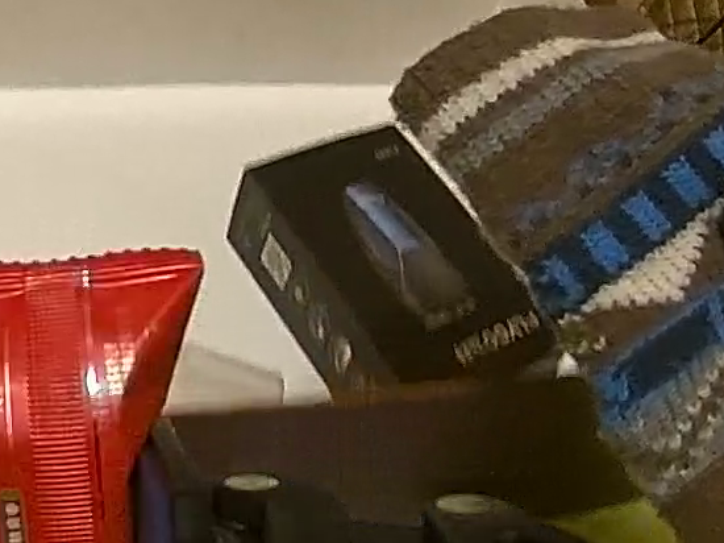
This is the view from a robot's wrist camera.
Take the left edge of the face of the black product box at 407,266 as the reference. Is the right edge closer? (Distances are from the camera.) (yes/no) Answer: No.
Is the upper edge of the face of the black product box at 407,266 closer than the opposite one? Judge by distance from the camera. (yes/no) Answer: No.
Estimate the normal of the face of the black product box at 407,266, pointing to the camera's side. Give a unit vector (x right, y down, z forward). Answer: [0.30, -0.60, -0.74]
